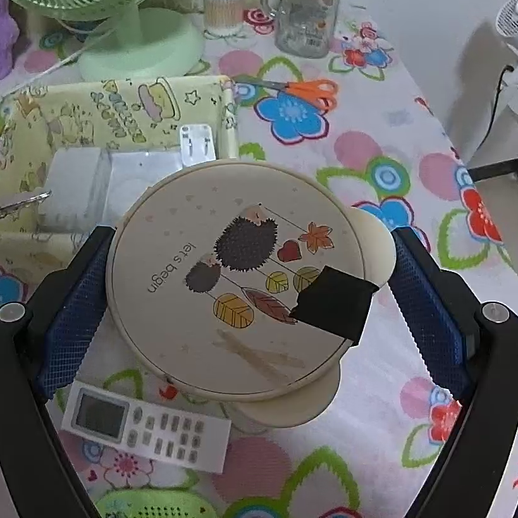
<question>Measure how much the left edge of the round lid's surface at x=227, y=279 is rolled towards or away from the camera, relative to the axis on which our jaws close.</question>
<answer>0 degrees</answer>
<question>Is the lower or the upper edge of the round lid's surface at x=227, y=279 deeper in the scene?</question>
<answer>upper</answer>
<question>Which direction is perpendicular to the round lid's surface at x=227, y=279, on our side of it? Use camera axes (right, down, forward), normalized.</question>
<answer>x=0.01, y=-0.37, z=-0.93</answer>
